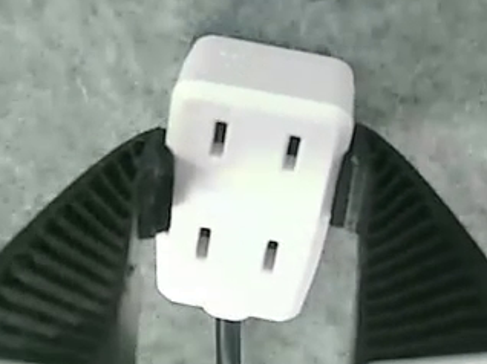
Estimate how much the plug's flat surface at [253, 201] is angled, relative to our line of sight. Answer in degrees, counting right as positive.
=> -8
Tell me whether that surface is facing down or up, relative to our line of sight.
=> down
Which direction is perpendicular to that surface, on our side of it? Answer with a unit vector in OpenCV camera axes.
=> (-0.12, 0.62, -0.77)
